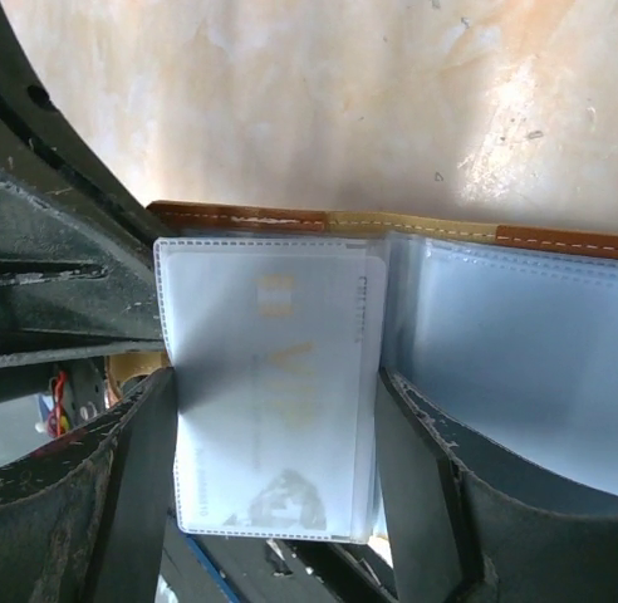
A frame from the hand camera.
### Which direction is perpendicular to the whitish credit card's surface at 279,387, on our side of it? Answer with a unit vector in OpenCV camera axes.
x=-0.08, y=0.30, z=-0.95

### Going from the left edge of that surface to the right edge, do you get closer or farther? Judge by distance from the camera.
Closer

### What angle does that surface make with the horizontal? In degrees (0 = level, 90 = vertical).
42°

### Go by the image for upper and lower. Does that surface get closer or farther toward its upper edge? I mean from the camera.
Closer

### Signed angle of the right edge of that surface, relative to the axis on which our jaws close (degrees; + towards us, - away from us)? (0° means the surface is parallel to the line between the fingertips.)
7

